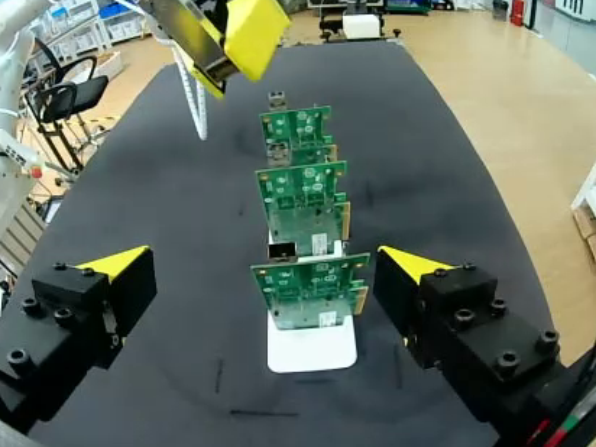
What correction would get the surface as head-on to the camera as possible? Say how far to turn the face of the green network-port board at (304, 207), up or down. turn it 49° up
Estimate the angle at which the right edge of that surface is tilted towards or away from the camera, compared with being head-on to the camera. 5° away
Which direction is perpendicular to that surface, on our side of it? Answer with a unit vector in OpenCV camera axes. (0.04, 0.79, -0.62)
